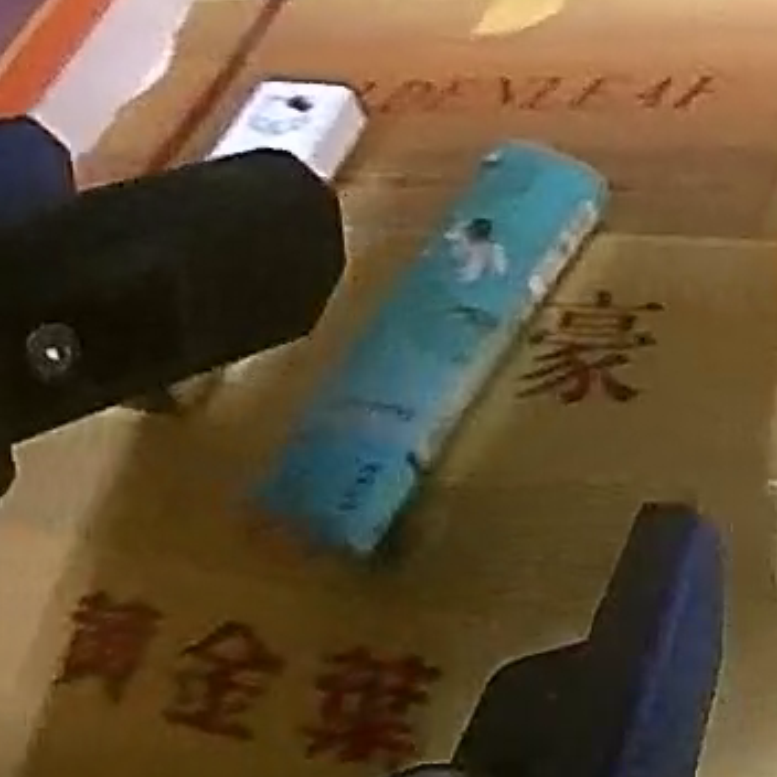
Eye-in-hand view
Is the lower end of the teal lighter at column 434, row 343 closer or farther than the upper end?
Closer.
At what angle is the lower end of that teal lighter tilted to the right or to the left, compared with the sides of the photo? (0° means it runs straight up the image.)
Left by 34 degrees.
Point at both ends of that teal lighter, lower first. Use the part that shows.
column 307, row 540 and column 567, row 150
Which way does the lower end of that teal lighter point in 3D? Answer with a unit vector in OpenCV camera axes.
x=-0.54, y=0.79, z=-0.30
